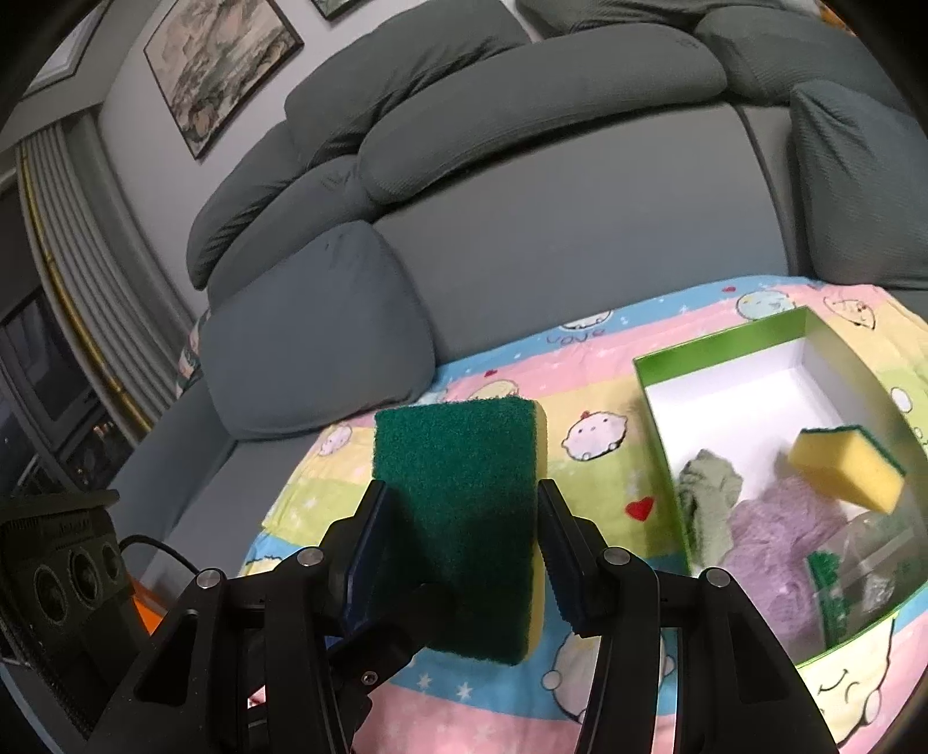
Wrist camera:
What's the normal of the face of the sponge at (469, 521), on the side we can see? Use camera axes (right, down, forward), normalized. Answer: (-0.38, -0.27, -0.88)
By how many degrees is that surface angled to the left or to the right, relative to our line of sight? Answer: 22° left
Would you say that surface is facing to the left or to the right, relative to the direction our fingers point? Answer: left
